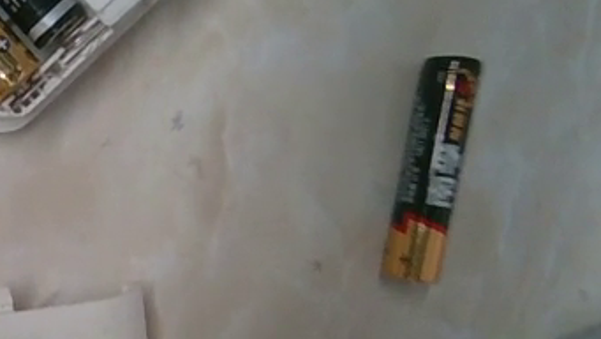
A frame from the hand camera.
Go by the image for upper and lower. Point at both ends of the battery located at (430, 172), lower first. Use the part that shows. (412, 282) and (450, 57)
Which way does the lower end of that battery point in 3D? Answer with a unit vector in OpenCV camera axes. [-0.12, 0.99, -0.07]
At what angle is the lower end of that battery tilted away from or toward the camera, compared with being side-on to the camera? Toward by 5°
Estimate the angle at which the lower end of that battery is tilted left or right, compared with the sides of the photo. Left by 10°
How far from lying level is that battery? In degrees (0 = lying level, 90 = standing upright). 1°
